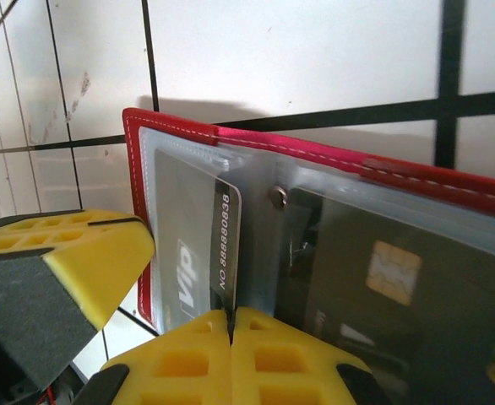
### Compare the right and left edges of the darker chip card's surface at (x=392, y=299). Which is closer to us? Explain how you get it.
Normal (right, down, forward): [-0.68, 0.14, -0.72]
Result: the right edge

